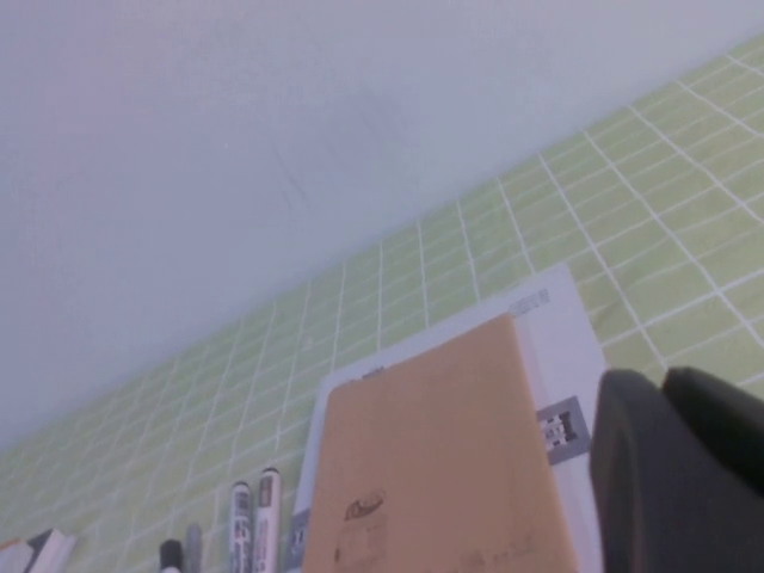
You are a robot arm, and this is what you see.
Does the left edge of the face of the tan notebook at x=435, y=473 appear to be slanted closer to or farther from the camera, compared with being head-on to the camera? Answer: farther
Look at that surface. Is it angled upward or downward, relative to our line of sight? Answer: up
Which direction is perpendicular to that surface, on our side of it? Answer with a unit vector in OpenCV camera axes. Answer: x=-0.50, y=-0.77, z=-0.40
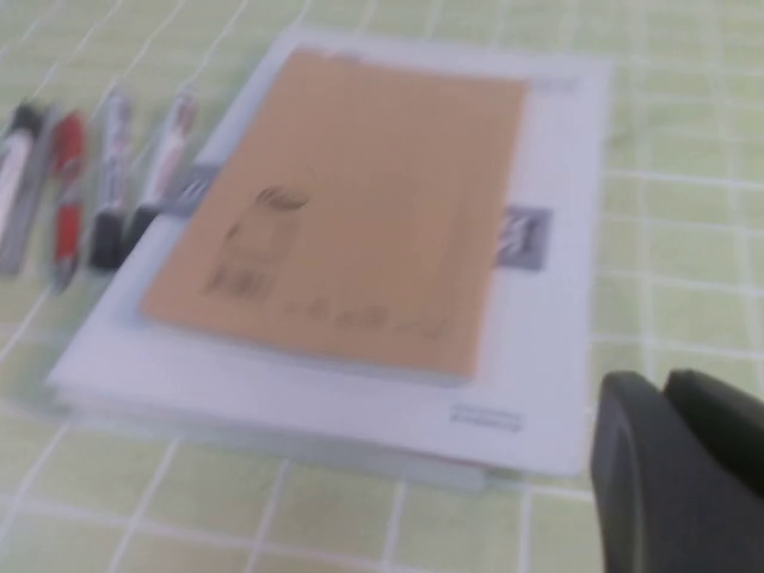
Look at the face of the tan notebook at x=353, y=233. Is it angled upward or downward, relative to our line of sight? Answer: up
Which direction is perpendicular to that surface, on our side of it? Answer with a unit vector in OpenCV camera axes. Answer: x=0.01, y=-0.67, z=-0.74
